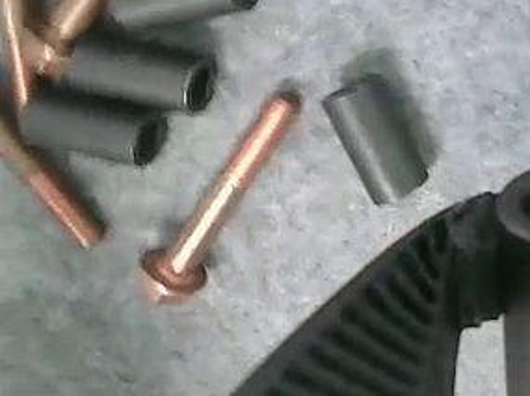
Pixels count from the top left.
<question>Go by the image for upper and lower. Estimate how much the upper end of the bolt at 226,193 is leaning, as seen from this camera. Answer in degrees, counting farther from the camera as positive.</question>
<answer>-29</answer>
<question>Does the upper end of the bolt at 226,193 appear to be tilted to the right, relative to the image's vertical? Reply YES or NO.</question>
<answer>YES</answer>
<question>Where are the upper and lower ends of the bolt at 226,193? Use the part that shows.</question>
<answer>291,92 and 156,302</answer>
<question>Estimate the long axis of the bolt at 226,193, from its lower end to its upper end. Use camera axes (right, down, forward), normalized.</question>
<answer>x=0.45, y=-0.76, z=-0.46</answer>
